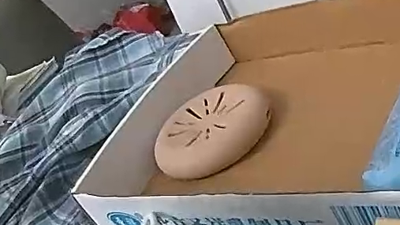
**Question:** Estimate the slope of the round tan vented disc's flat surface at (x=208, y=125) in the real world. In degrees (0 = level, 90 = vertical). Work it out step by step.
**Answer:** Normal (right, down, forward): (-0.43, -0.78, -0.46)
Up: (-0.46, -0.77, -0.44)
Result: 2 degrees

